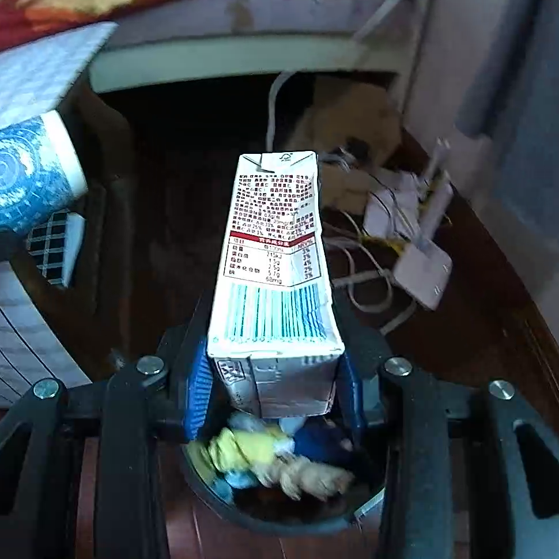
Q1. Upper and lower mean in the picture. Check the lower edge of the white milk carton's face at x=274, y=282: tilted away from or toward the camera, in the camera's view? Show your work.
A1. Normal (right, down, forward): (-0.03, -0.65, -0.76)
Result: toward the camera

